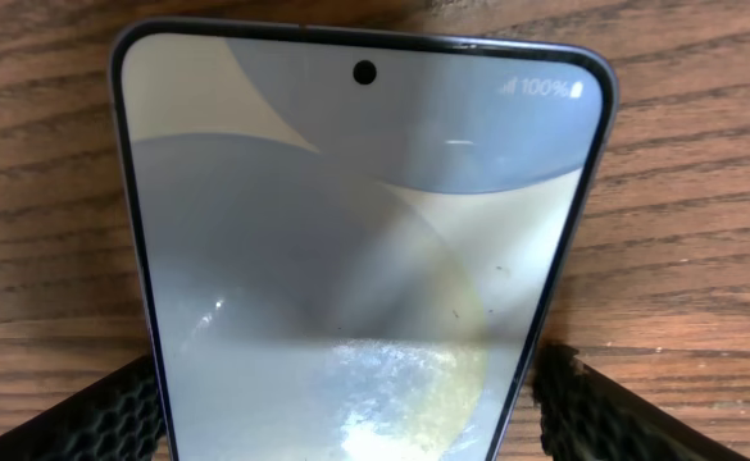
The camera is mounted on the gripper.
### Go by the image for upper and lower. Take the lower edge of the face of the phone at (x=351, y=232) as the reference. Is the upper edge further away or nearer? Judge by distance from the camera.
nearer

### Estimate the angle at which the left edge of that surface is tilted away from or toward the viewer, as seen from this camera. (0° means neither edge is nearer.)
toward the viewer by 1°

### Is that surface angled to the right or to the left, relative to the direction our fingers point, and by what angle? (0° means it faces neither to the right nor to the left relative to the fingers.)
0°

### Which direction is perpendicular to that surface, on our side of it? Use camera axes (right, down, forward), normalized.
(0.07, 0.42, -0.91)

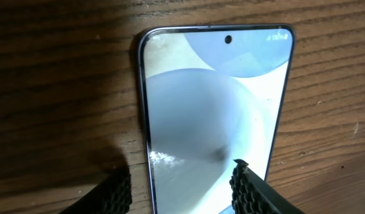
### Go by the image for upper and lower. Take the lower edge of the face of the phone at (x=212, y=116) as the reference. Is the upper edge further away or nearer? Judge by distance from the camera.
nearer

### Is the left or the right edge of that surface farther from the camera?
the right edge

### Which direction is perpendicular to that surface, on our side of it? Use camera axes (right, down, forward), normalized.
(0.34, 0.37, -0.87)

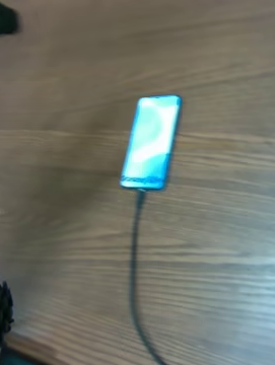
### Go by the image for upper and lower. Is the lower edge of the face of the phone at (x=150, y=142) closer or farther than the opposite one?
closer

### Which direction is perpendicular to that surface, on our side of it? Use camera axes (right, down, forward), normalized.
(-0.51, -0.32, -0.80)

